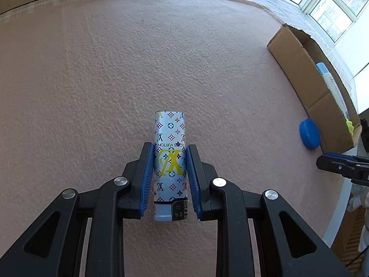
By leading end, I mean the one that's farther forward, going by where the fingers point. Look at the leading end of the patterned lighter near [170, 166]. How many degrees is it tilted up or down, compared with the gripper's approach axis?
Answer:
47° up
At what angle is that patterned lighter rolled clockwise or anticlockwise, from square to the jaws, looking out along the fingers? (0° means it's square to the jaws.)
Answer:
0°
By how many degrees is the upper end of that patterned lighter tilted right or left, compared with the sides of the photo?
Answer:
0°
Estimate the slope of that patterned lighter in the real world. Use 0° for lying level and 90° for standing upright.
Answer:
4°
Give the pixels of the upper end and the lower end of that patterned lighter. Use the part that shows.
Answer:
[170, 111] and [170, 221]
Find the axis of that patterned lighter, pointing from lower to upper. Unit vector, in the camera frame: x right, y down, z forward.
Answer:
[-0.04, -0.96, 0.27]
